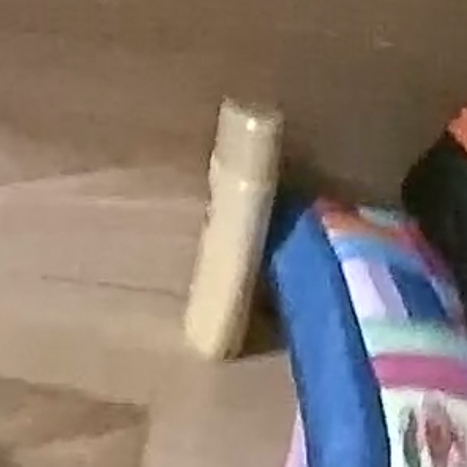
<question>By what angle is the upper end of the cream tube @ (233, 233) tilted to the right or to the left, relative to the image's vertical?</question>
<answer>9 deg right</answer>
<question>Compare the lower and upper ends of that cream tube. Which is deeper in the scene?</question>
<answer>lower</answer>
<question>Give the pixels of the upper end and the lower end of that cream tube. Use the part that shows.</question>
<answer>(249, 102) and (210, 363)</answer>
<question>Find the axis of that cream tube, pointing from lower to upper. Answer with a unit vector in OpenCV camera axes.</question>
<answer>x=0.16, y=-0.90, z=-0.41</answer>
